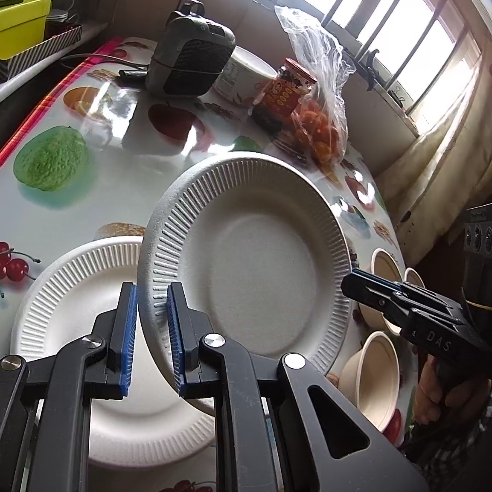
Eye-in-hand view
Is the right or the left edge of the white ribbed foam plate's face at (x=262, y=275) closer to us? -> the left edge
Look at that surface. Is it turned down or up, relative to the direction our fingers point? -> up
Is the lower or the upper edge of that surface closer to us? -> the lower edge
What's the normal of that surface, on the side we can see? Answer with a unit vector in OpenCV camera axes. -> [0.58, -0.25, -0.78]
